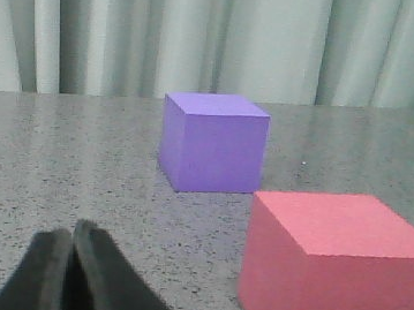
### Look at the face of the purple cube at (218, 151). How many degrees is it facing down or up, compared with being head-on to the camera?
down by 22 degrees

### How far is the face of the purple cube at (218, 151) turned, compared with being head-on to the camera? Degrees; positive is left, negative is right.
-18

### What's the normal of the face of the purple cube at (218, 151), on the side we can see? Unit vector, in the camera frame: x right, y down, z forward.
[0.28, 0.37, -0.89]

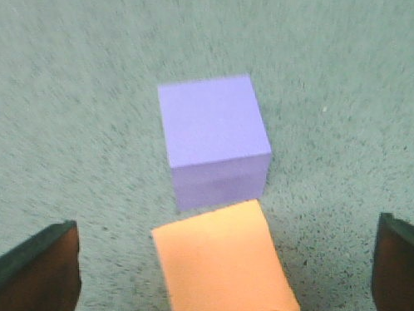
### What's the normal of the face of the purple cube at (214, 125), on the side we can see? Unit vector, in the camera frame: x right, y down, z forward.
[-0.03, -0.51, -0.86]

